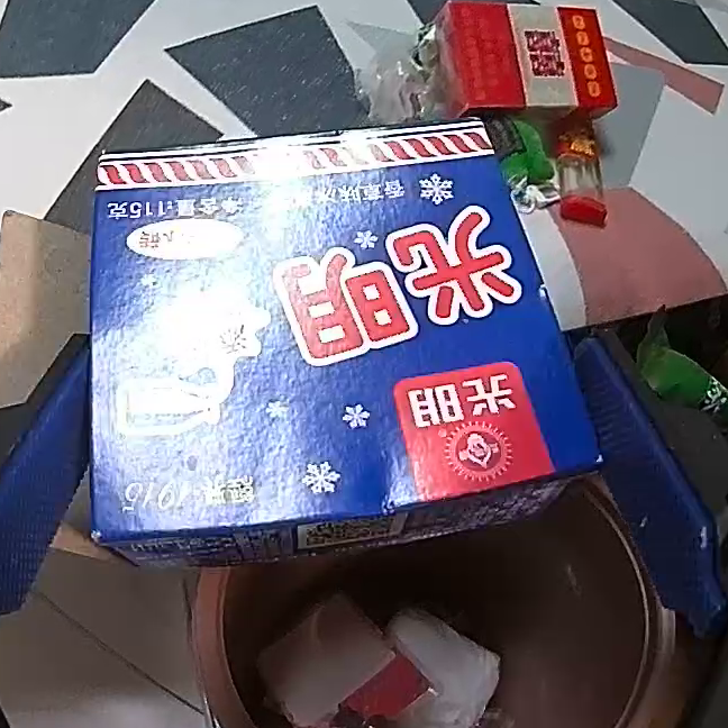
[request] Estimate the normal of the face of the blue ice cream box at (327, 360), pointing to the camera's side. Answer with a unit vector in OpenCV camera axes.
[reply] (0.09, -0.40, -0.91)
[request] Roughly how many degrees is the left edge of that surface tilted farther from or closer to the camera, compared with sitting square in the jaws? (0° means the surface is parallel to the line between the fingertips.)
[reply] 2° closer.
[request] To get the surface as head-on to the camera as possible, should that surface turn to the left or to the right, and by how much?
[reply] Turn it 3° left.
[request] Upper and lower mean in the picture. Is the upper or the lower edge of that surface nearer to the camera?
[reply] Lower.
